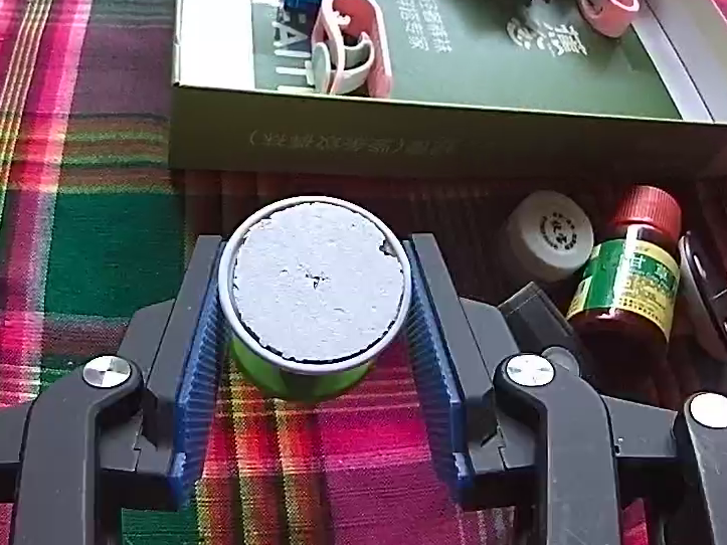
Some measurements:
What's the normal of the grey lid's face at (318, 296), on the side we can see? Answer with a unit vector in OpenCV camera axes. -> [0.12, -0.31, -0.94]
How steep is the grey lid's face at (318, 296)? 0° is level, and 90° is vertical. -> 11°
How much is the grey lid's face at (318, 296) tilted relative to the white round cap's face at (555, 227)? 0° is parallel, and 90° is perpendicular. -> 11°
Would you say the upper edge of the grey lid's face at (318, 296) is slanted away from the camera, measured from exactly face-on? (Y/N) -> Y
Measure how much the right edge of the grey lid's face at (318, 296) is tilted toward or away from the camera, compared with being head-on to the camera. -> 4° away
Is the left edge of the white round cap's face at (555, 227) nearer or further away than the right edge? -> nearer
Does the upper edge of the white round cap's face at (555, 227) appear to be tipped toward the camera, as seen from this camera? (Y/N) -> N
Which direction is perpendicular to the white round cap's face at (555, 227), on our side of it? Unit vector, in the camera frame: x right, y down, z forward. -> [0.27, -0.40, -0.87]
